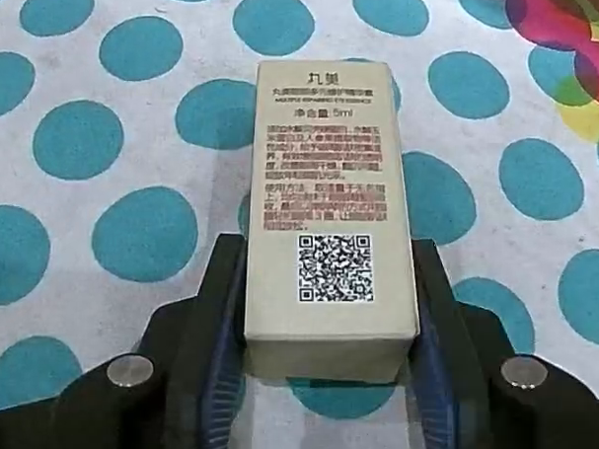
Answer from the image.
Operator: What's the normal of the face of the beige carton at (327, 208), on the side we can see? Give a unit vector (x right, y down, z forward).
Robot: (-0.02, -0.45, -0.89)
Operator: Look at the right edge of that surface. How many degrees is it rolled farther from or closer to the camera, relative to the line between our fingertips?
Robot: 0 degrees.
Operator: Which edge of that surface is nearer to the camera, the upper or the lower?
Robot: Lower.
